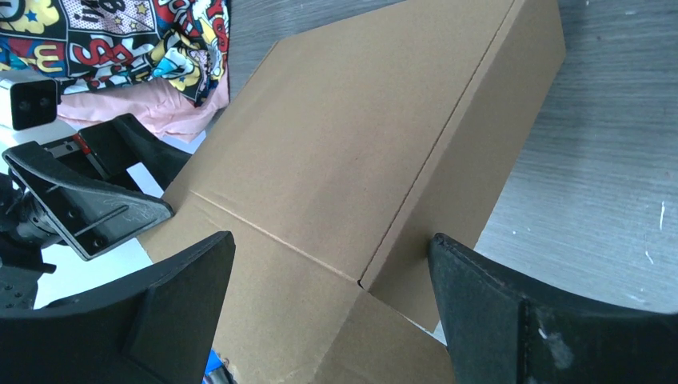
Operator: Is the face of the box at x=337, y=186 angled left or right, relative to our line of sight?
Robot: left
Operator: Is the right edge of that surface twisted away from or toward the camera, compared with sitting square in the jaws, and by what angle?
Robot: toward by 35°
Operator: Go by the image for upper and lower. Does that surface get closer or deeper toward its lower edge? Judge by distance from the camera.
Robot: closer
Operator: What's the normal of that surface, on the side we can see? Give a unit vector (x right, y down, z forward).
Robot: x=-0.56, y=-0.50, z=-0.65
